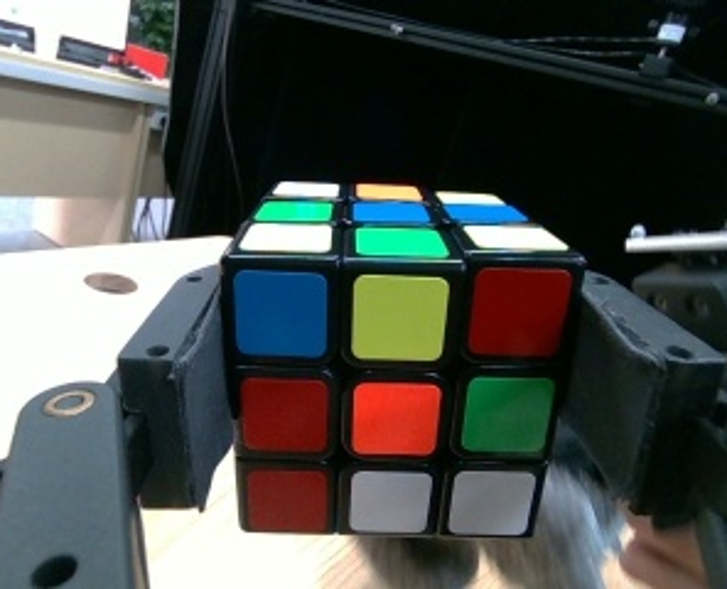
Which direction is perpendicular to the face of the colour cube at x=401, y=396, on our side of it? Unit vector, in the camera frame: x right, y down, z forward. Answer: (0.02, 0.33, -0.94)
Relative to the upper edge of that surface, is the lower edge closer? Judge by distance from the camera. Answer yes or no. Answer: No
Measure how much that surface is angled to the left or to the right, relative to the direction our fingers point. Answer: Left by 1°
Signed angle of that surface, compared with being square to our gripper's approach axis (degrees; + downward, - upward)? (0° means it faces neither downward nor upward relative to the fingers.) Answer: 1
